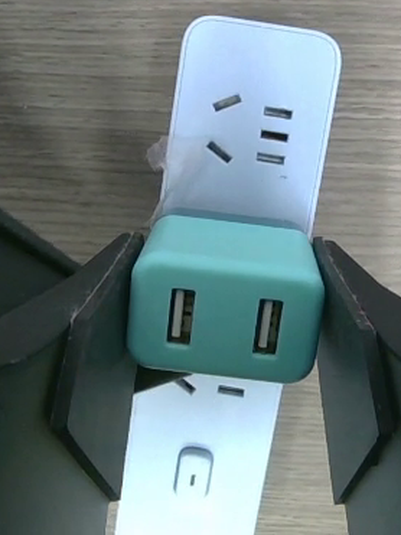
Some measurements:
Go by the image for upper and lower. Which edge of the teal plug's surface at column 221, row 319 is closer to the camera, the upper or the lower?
Upper.
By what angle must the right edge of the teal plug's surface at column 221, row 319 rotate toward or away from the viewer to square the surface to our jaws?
Turn it away from the viewer by 1 deg.
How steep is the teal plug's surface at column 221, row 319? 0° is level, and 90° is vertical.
4 deg.
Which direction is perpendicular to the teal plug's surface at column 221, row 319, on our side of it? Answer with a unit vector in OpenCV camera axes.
x=-0.08, y=0.28, z=-0.96
